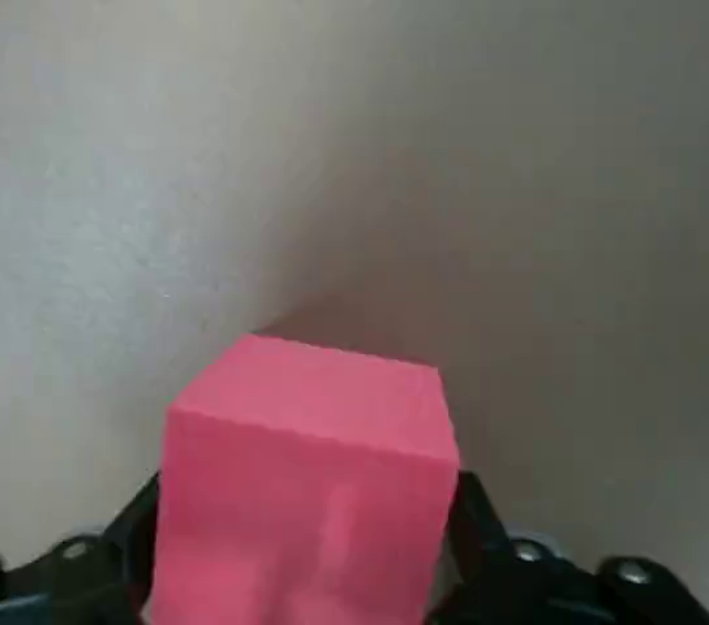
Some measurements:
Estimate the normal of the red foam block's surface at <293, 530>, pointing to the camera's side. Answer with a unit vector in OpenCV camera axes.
[-0.06, 0.15, -0.99]

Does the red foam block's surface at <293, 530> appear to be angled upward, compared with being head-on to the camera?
Nope.

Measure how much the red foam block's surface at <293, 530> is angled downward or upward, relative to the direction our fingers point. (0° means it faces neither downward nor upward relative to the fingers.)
Down by 2°.

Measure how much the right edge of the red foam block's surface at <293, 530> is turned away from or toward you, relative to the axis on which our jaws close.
Toward by 4°.

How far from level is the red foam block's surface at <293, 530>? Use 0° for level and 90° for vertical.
4°.

